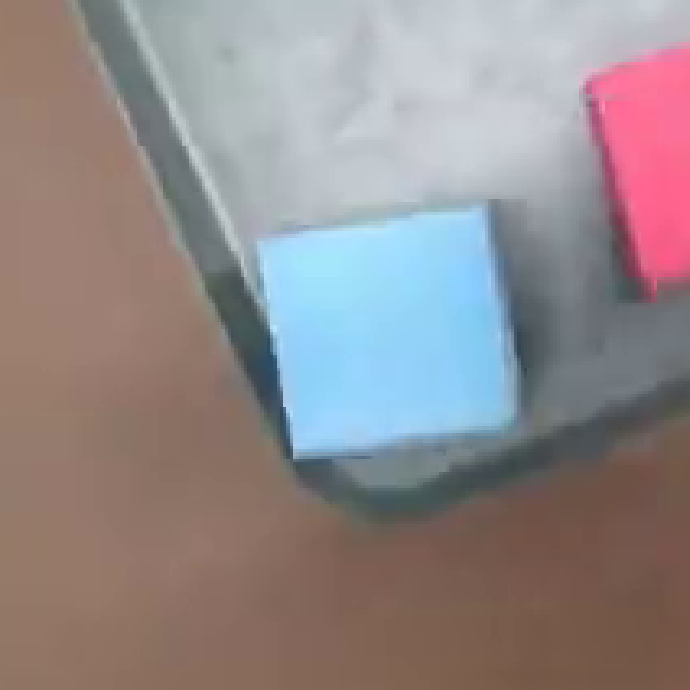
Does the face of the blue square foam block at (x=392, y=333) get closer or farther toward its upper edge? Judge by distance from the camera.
Closer.

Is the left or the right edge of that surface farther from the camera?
Left.

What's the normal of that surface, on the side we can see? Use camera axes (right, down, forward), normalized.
[-0.19, 0.15, -0.97]

